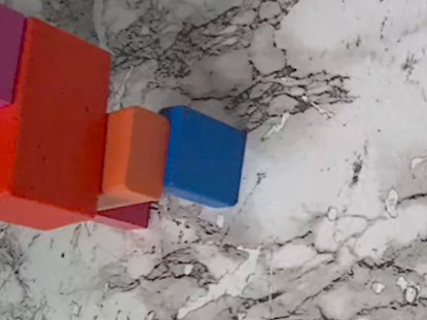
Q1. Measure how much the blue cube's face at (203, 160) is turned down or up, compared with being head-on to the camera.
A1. 5 degrees up

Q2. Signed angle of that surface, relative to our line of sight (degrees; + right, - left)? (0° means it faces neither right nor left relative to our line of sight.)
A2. 35

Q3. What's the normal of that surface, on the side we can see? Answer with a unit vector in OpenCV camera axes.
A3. (0.58, -0.08, -0.81)

